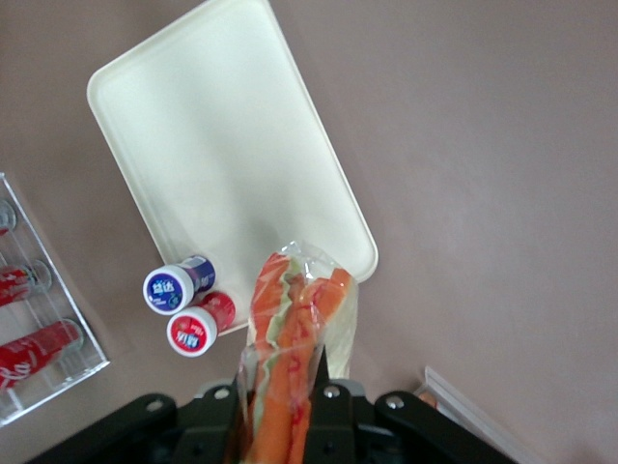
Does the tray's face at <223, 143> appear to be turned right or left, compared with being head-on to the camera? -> left
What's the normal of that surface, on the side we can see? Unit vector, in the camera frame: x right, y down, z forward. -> x=-0.18, y=0.14, z=-0.97
